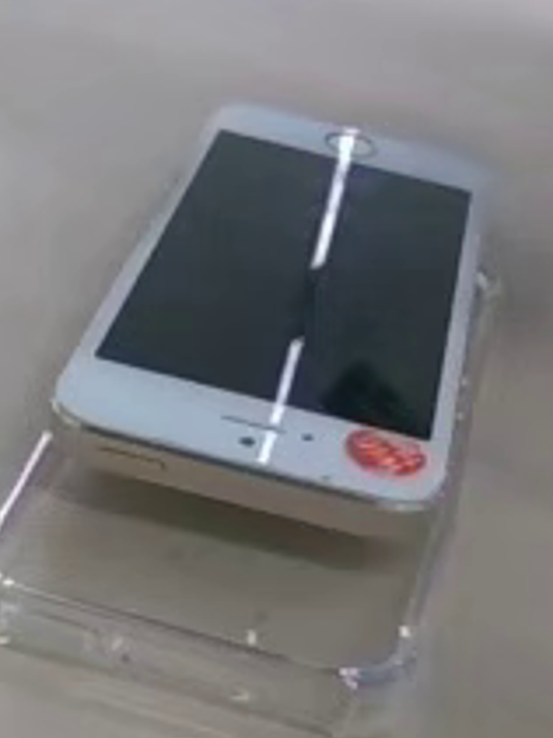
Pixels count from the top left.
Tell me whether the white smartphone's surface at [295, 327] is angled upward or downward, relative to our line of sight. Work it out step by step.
Normal (right, down, forward): [0.16, -0.83, -0.53]
Result: Upward.
